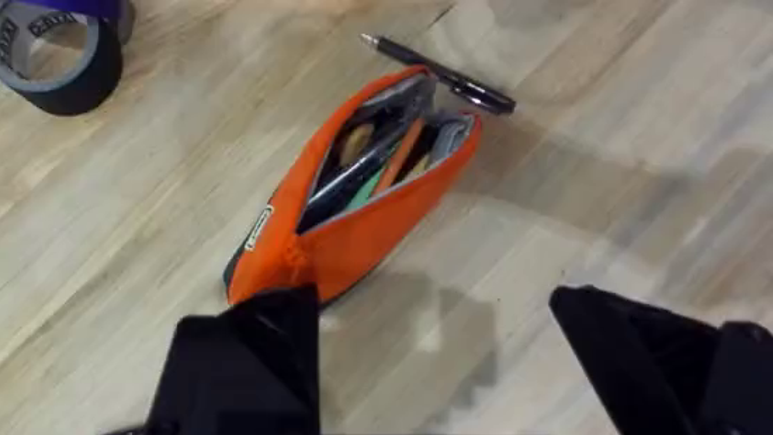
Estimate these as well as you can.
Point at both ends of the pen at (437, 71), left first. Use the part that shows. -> (362, 32) and (512, 111)
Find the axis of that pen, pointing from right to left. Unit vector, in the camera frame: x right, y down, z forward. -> x=-0.87, y=-0.49, z=0.01
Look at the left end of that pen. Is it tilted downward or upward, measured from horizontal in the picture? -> Up.
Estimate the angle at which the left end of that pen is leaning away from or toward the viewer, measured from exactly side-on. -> 3° away.
